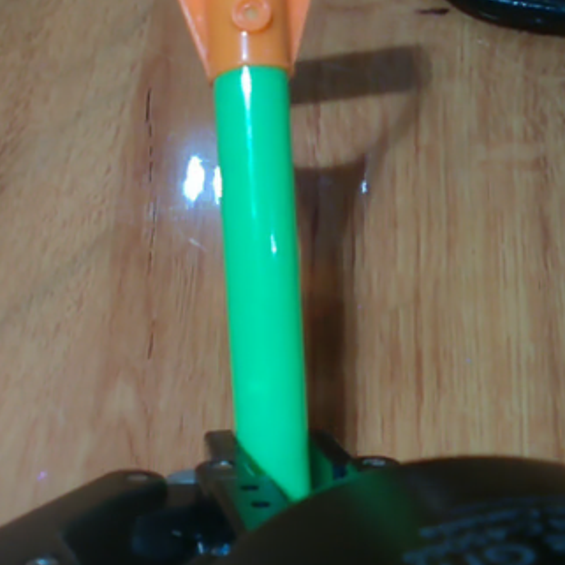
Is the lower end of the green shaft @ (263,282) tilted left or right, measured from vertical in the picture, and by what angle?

4° right

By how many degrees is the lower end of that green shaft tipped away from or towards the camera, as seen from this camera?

2° towards

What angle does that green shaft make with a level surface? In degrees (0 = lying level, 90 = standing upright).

25°

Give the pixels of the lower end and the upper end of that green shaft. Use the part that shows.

(277,499) and (250,66)

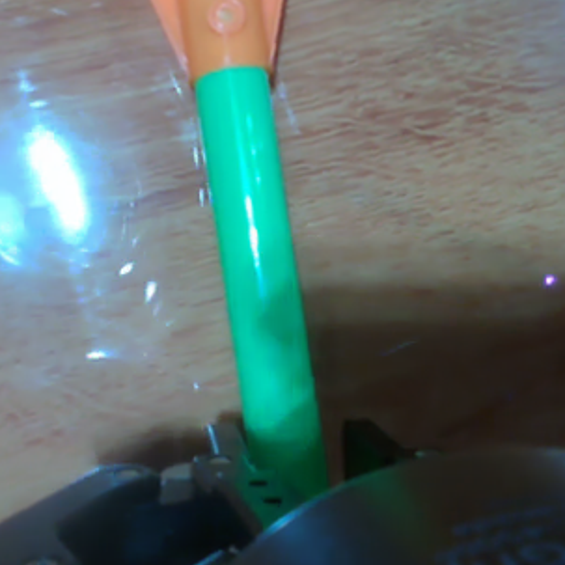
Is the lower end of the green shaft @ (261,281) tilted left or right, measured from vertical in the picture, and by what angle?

9° right

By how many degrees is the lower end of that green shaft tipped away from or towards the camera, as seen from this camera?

4° towards

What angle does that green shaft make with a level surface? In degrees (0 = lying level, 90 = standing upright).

7°

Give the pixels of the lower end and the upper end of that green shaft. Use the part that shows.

(297,499) and (227,69)

